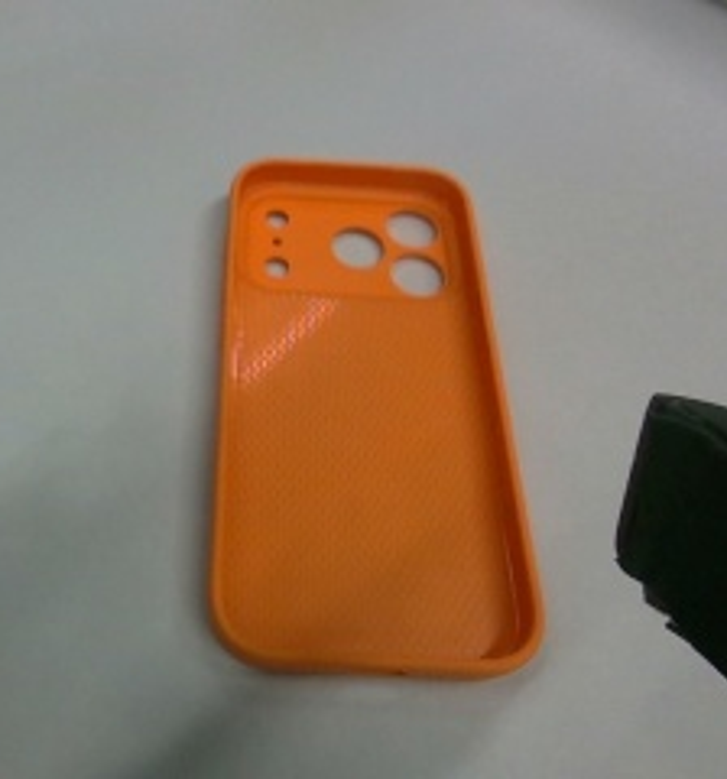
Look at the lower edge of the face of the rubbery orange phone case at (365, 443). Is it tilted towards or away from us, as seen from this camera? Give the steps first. Normal (right, down, forward): [0.22, -0.52, -0.83]
Result: towards us
